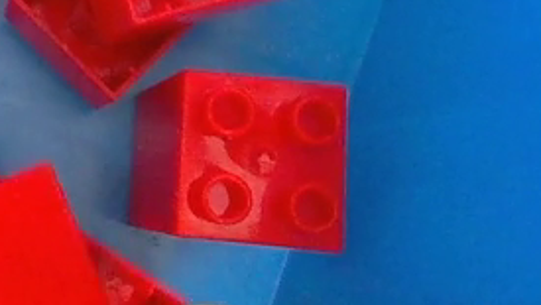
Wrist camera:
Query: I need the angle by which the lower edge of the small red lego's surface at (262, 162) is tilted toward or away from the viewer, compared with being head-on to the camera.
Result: toward by 3 degrees
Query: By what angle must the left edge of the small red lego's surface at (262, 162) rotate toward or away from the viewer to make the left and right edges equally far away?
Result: turn it away from the viewer by 19 degrees
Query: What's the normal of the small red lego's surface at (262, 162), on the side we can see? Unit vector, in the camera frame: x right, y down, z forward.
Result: (0.34, -0.06, -0.94)
